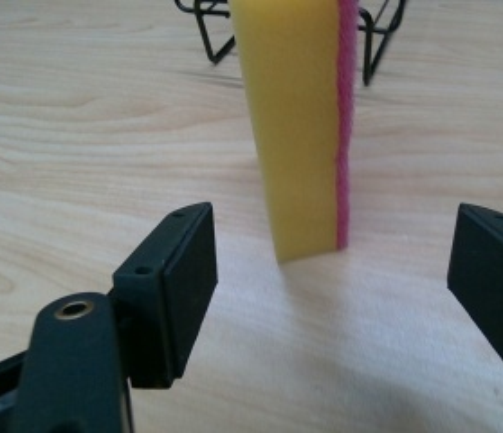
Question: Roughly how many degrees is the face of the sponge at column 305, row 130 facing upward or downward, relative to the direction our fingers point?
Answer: downward by 31 degrees

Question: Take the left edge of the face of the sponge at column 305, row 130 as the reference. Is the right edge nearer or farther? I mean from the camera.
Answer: farther

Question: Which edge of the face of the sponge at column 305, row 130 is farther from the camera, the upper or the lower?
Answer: the lower edge

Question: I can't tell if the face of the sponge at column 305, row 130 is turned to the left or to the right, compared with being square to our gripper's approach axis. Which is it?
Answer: to the right

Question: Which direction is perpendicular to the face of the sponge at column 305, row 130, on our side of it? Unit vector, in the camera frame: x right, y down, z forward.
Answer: x=0.10, y=0.75, z=-0.66

